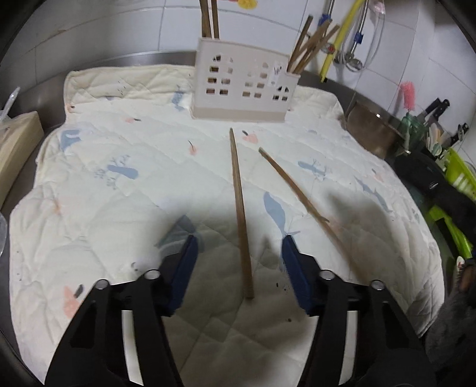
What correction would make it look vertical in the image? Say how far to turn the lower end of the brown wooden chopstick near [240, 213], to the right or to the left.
turn it 6° to the left
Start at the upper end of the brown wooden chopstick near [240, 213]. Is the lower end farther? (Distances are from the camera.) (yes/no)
no
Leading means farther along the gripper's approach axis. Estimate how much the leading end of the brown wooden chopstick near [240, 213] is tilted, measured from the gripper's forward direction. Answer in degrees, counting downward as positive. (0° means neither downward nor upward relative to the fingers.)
-32
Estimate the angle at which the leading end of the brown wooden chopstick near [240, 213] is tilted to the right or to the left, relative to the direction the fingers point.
5° to the left
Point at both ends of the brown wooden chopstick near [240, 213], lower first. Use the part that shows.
[250, 298] and [231, 127]
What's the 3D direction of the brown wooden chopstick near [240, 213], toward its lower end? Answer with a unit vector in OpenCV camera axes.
[0.08, 0.74, -0.67]
